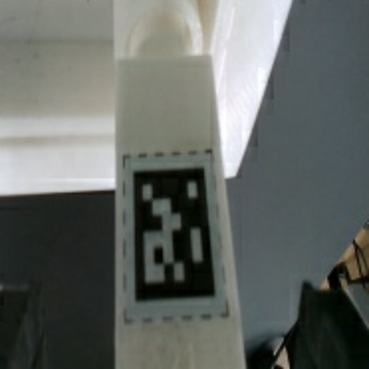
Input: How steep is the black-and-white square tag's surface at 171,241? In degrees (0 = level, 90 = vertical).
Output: 81 degrees.
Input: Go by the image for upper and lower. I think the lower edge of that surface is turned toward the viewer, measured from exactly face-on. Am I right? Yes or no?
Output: Yes.
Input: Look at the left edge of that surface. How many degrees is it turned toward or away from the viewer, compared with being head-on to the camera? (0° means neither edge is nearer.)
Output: Toward by 5 degrees.
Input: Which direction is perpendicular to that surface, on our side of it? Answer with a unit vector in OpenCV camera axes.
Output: (0.12, -0.40, -0.91)
